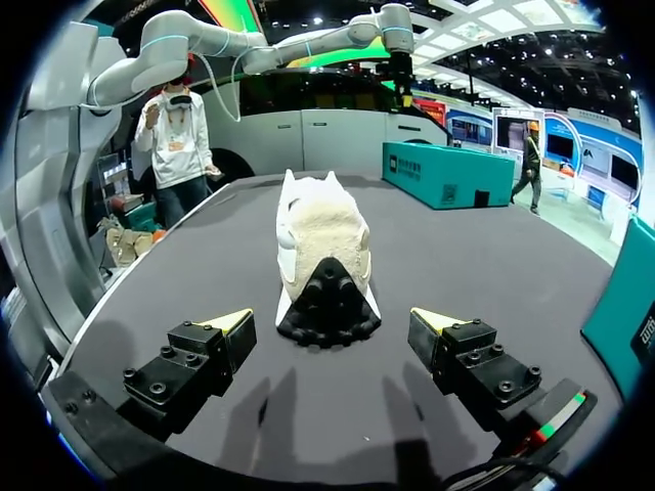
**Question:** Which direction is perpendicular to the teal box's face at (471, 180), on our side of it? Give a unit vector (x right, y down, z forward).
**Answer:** (0.11, 0.45, -0.89)

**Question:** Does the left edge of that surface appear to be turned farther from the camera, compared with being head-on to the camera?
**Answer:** Nope

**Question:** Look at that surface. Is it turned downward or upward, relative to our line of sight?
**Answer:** Down

